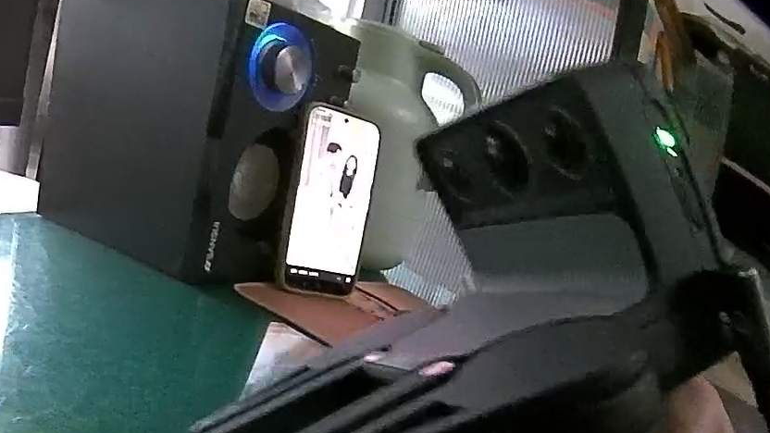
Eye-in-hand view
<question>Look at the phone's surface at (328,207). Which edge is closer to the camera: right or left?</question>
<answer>the left edge</answer>
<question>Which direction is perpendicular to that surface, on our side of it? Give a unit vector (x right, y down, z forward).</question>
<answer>x=0.66, y=0.17, z=-0.73</answer>
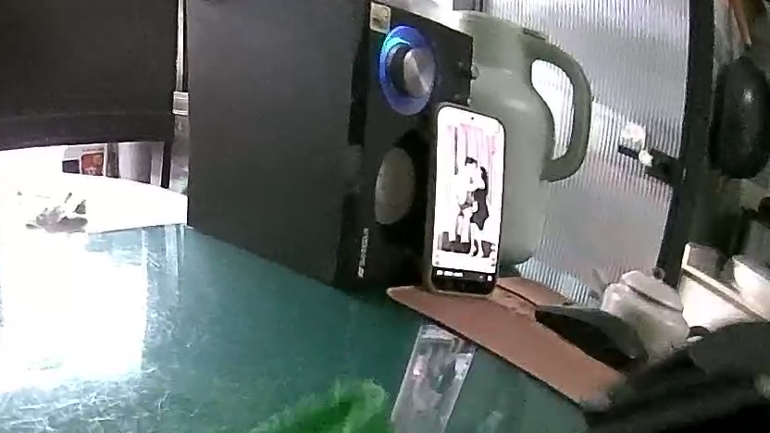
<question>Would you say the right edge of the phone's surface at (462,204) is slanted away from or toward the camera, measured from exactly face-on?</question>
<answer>away from the camera</answer>
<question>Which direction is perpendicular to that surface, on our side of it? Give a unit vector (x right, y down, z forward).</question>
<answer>x=0.56, y=0.11, z=-0.82</answer>
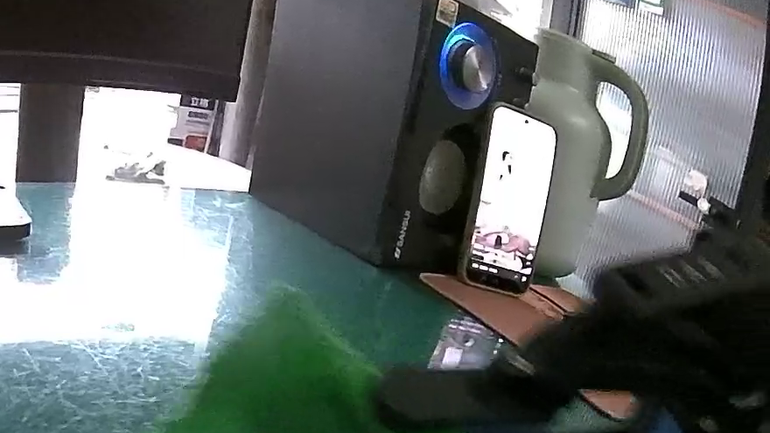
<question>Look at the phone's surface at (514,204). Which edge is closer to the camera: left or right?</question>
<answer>the left edge</answer>
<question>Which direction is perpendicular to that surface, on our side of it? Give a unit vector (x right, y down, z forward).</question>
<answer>x=0.45, y=0.16, z=-0.88</answer>
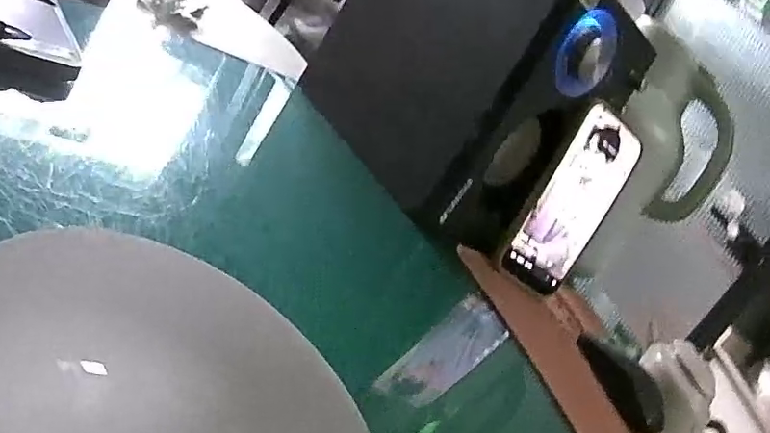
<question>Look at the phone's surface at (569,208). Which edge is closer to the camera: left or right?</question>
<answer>the left edge</answer>
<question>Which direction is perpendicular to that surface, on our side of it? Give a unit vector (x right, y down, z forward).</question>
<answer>x=0.36, y=0.42, z=-0.83</answer>
